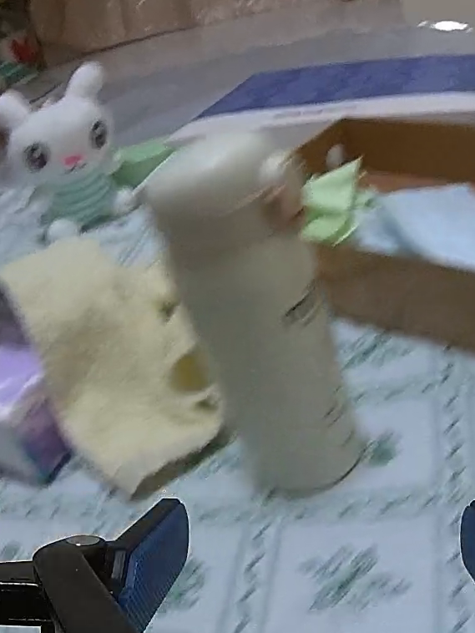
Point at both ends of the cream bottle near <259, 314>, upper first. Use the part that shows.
<210, 134> and <311, 494>

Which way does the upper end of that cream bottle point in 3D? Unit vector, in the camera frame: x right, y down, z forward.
(-0.25, -0.84, -0.48)

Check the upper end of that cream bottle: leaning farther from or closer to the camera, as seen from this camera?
closer

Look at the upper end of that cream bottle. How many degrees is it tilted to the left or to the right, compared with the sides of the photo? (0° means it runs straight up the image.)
left by 16 degrees

